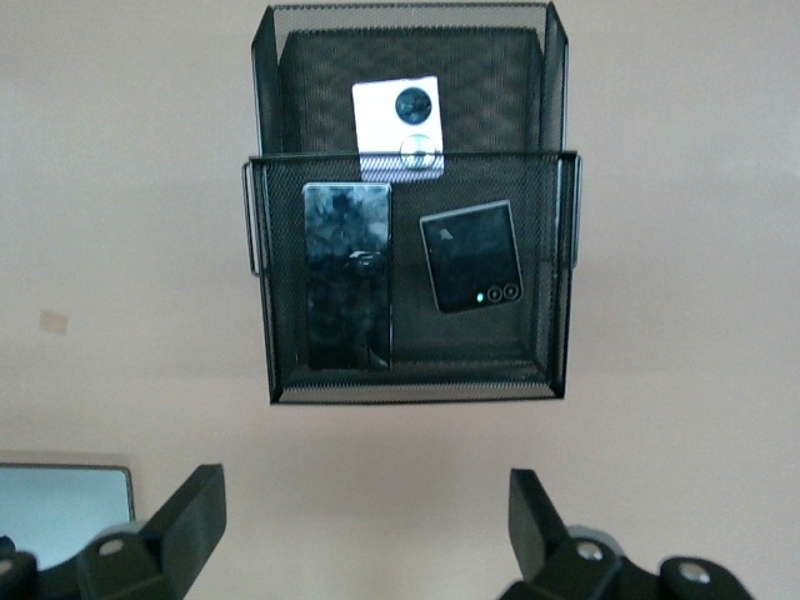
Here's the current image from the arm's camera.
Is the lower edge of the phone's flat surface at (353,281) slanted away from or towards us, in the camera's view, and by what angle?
Away by 15°

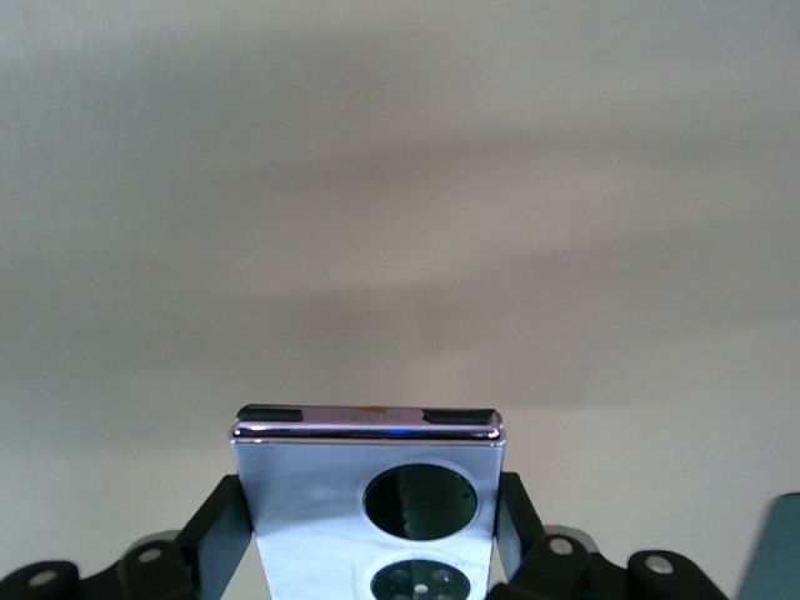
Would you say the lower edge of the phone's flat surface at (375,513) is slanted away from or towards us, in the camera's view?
Away

